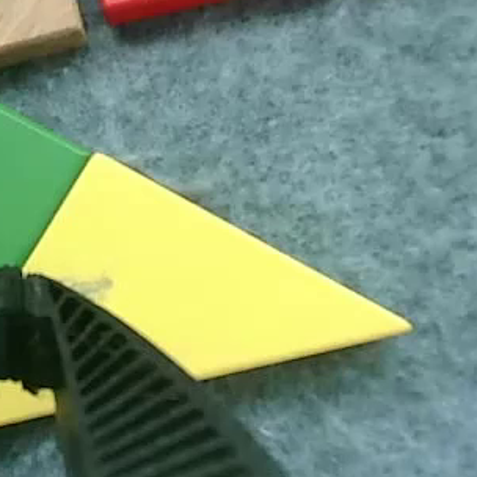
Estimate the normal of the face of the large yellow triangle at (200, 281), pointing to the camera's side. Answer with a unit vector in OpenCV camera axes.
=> (0.03, -0.15, -0.99)
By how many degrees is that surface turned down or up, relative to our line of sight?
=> up by 5 deg
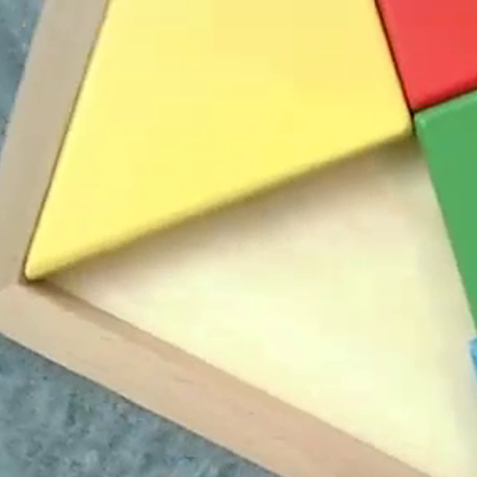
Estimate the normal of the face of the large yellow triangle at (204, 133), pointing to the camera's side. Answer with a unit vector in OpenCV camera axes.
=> (-0.32, 0.07, -0.94)
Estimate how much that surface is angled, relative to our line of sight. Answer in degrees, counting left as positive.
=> 21
